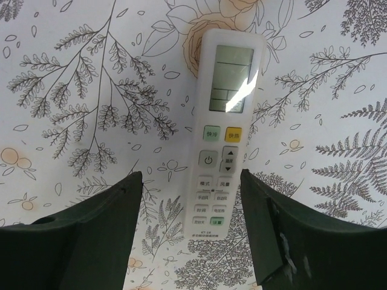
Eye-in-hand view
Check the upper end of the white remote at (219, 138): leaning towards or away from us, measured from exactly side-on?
towards
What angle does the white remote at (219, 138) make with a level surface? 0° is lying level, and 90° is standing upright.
1 degree
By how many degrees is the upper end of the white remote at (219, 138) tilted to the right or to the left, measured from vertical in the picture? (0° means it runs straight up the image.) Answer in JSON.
{"direction": "right", "degrees": 7}
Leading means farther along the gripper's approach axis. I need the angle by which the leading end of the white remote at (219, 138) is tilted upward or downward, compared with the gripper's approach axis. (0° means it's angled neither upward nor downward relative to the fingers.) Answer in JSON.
{"direction": "up", "degrees": 64}
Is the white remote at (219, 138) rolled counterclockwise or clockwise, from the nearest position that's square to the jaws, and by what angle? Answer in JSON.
{"direction": "CW", "degrees": 5}
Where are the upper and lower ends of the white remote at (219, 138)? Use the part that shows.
(233, 30) and (205, 241)
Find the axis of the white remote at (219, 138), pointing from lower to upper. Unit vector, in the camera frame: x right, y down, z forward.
(0.08, -0.91, -0.40)
